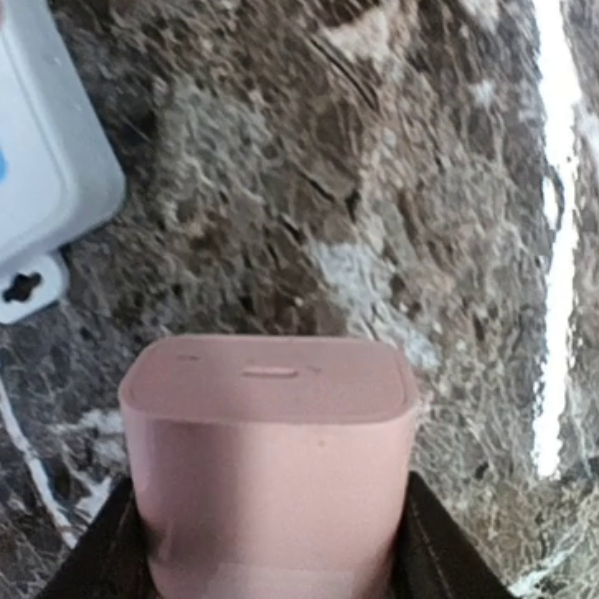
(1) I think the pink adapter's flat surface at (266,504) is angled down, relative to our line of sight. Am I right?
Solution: yep
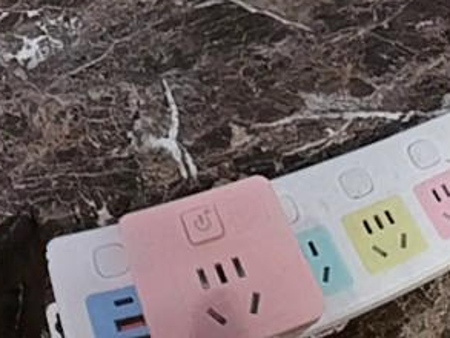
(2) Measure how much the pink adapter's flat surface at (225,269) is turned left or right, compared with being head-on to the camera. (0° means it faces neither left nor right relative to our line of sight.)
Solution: left by 1 degree
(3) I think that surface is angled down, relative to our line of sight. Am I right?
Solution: nope
